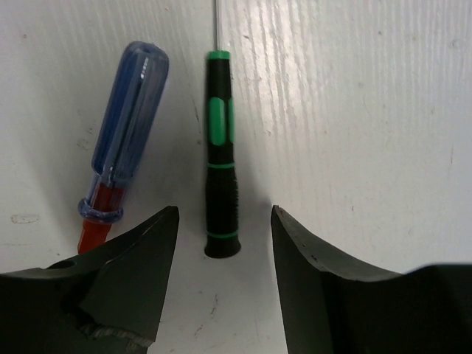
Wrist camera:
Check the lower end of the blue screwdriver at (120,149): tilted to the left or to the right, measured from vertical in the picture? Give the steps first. Ends: lower (88,254); upper (152,44)
Result: Left
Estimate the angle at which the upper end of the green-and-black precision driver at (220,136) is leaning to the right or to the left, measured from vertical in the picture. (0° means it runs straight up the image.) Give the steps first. Ends: upper (218,0); lower (222,257)
Result: 1 degree left
